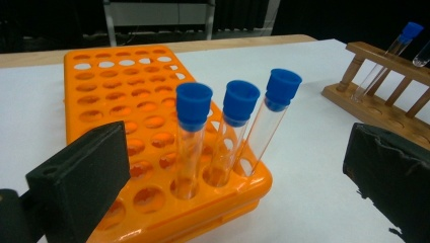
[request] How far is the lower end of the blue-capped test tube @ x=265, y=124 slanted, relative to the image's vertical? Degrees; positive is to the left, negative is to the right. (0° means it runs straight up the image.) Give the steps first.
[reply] Ends: lower x=241, y=175; upper x=291, y=71
Result: 26
